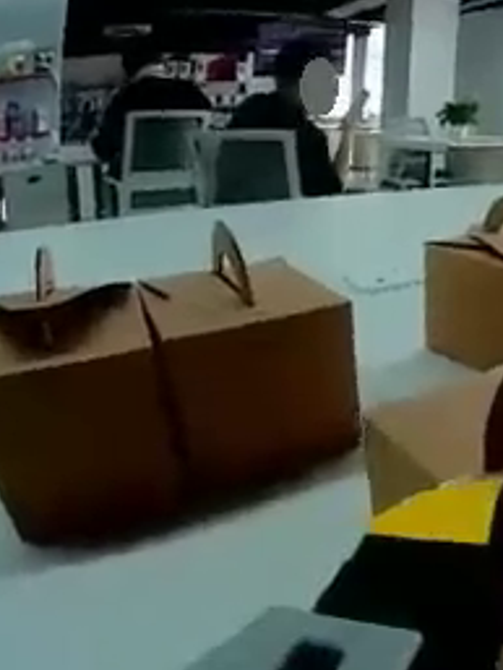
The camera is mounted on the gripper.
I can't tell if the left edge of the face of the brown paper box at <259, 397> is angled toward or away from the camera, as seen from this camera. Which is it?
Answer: Toward.
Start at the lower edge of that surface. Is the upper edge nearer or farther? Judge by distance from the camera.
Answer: Nearer.
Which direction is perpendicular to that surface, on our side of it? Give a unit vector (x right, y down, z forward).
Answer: x=0.33, y=0.33, z=-0.88
